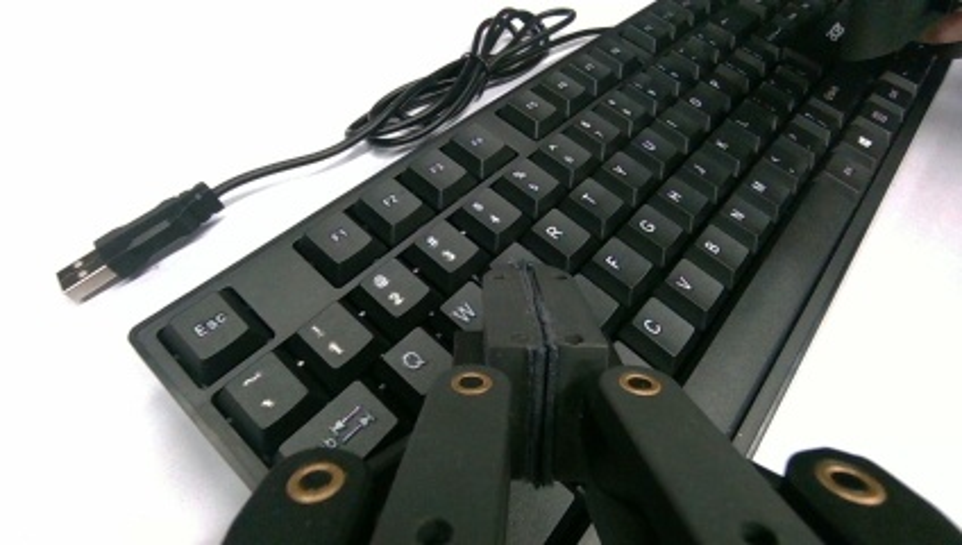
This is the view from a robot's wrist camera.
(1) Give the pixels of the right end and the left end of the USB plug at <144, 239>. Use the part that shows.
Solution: <214, 193> and <65, 292>
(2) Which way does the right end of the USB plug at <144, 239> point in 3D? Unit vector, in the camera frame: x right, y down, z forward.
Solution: [0.65, -0.64, 0.40]
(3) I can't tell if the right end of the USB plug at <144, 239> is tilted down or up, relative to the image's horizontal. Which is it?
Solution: up
